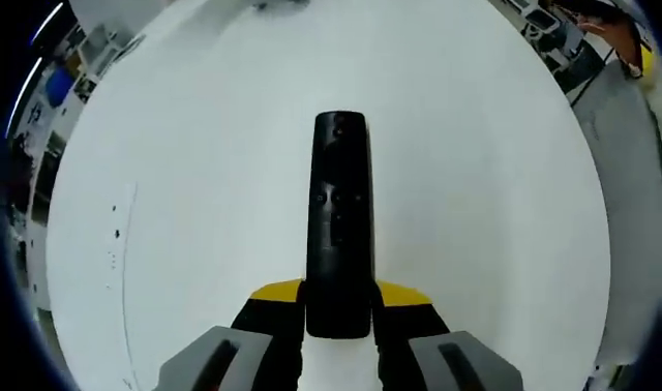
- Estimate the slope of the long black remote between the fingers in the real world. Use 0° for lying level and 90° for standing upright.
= 2 degrees
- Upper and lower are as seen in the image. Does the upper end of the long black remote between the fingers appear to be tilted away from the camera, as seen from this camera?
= yes
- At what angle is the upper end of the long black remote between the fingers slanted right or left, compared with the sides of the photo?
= 1 degree right
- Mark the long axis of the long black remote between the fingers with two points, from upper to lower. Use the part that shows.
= (340, 111) and (338, 338)
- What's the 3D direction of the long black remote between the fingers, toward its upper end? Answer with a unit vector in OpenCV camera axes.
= (0.03, -0.95, 0.31)
